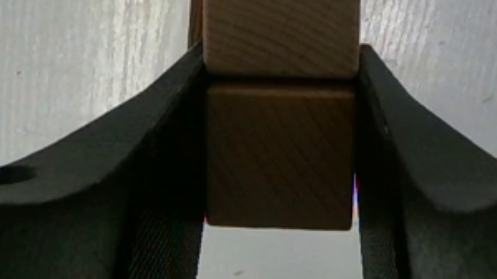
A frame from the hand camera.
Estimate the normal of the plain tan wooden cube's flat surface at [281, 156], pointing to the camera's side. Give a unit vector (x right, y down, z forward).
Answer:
(-0.11, 0.37, -0.92)
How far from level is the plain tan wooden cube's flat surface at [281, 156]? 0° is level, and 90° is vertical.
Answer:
7°
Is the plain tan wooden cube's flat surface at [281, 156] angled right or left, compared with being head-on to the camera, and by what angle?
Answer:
left by 4°
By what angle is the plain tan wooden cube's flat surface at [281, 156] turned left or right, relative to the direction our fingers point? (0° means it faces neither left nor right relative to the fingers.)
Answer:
left by 1°
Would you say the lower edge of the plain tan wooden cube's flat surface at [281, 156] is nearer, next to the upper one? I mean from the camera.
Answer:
no
